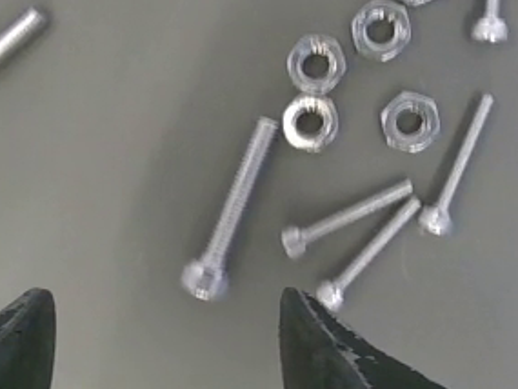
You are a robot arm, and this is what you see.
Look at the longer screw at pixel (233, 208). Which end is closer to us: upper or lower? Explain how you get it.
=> Ends: lower (197, 298); upper (270, 118)
Axis, upper to lower (right, down, forward): [-0.37, 0.92, 0.15]
Result: upper
